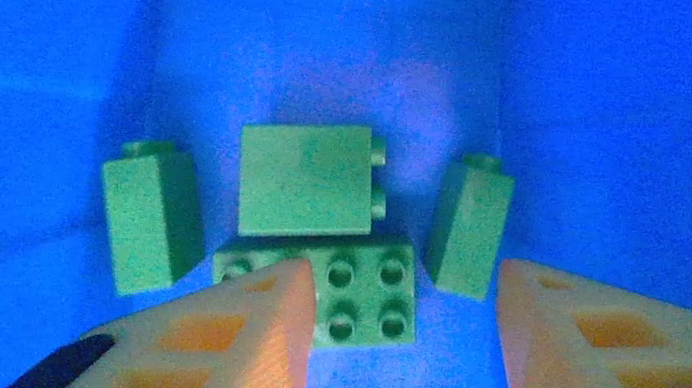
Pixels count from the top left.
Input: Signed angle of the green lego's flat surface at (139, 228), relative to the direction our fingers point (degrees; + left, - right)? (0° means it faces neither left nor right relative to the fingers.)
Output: -10
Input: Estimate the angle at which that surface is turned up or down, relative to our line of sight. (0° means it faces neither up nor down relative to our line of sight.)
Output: 10 degrees down
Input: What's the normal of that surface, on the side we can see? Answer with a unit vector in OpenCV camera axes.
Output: x=0.03, y=0.12, z=-0.99
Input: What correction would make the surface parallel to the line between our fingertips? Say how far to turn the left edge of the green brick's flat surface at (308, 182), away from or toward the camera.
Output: Turn it 7 degrees away from the camera
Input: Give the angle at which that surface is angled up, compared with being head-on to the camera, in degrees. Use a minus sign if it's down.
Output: -3
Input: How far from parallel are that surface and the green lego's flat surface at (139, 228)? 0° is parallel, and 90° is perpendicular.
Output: 3 degrees
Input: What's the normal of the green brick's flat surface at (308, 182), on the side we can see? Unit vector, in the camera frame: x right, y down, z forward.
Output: x=0.00, y=0.07, z=-1.00
